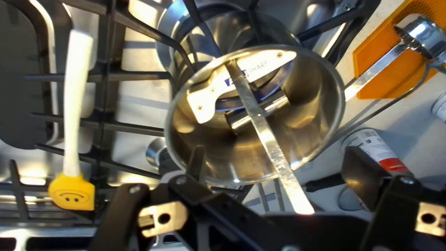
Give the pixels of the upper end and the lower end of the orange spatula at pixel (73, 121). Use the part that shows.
(77, 30) and (68, 214)
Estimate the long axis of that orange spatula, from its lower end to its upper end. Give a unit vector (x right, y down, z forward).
(0.36, -0.75, -0.55)
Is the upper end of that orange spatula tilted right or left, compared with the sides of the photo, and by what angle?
right by 3 deg
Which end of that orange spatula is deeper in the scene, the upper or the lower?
the lower end
